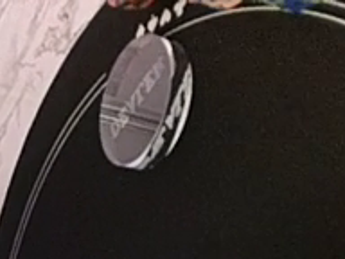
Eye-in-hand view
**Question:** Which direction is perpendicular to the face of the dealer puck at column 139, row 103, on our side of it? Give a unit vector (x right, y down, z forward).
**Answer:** (-0.82, -0.23, -0.52)

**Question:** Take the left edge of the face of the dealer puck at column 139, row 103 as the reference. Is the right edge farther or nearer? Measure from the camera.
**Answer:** nearer

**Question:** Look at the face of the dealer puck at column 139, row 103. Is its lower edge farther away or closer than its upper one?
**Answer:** closer

